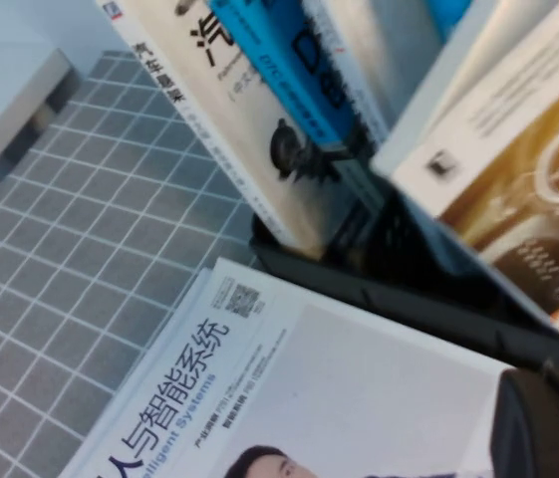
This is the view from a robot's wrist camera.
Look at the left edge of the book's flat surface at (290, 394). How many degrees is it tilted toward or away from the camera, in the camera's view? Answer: away from the camera by 21 degrees
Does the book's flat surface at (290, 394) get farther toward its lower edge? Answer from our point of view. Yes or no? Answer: no
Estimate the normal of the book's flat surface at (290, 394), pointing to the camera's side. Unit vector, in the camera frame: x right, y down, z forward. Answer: (-0.35, -0.56, -0.75)
